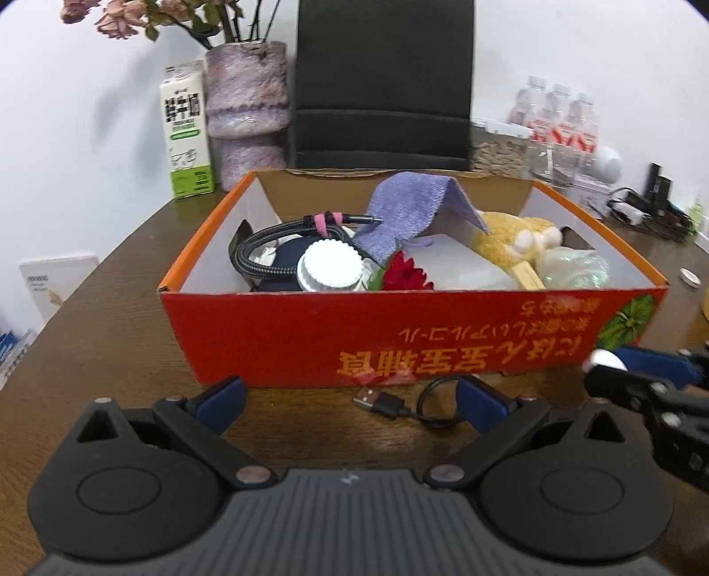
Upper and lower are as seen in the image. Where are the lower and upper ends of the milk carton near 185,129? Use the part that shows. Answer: 195,195 and 179,63
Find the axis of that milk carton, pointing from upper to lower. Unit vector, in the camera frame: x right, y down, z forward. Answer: (0.01, 0.84, 0.54)
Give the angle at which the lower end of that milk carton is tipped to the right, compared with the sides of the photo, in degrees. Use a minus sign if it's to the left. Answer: 7
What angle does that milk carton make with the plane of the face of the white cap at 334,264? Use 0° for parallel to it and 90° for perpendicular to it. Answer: 61 deg
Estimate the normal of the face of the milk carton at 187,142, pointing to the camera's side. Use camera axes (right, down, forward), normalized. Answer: (0.26, 0.53, -0.81)
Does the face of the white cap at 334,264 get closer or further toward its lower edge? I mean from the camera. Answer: closer
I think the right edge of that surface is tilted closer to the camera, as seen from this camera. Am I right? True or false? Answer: false
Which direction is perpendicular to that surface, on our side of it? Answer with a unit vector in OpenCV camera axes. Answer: (0.28, -0.52, -0.80)
